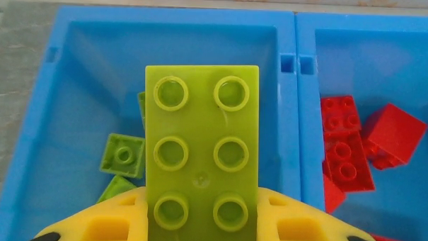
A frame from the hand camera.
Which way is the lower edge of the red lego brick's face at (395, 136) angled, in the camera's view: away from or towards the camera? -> towards
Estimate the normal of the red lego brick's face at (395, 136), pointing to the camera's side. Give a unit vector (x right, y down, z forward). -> [-0.02, -0.31, -0.95]
